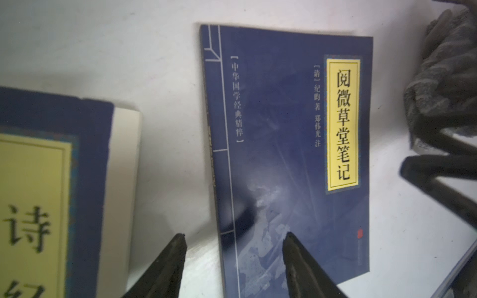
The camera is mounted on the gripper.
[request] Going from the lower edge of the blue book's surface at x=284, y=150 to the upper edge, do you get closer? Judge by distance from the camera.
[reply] yes
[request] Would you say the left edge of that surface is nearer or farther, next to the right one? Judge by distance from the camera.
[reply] nearer
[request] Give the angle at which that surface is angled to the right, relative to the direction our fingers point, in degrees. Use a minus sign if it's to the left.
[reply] 18
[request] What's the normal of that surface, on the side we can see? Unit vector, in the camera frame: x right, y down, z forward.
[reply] x=0.31, y=0.11, z=-0.94
